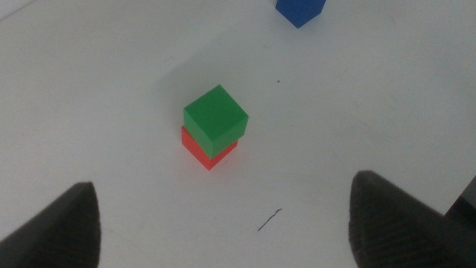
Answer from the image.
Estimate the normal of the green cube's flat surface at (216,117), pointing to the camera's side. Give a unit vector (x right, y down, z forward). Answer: x=0.06, y=-0.35, z=-0.94
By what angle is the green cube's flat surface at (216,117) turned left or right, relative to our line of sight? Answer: right by 1 degree
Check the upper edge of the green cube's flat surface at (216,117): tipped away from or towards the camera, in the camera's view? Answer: away
